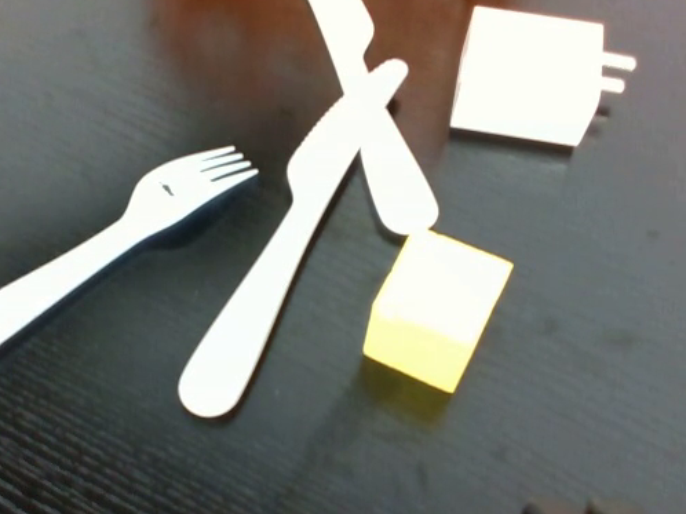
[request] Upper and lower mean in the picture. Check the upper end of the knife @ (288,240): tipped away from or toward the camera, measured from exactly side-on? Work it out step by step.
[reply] Ends: upper (380,50); lower (202,417)
Axis, lower to upper (right, down, forward): (0.34, -0.77, 0.53)
Result: away
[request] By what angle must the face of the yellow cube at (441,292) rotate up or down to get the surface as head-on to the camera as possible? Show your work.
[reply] Normal (right, down, forward): (0.05, -0.49, -0.87)
Result: turn it 27 deg down
